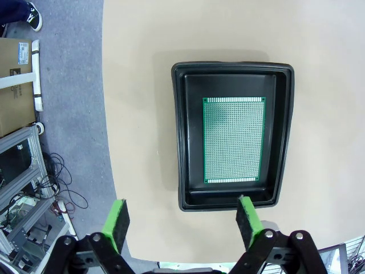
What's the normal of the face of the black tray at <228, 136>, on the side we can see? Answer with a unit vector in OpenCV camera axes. [-0.04, 0.34, -0.94]
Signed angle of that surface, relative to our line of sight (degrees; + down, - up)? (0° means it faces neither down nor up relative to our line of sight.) 20
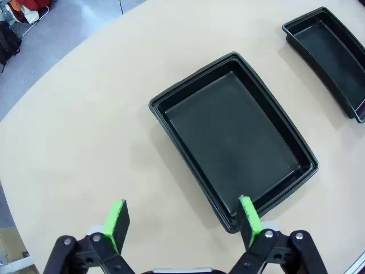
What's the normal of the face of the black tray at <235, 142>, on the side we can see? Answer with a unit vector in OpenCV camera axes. [-0.11, -0.19, -0.98]
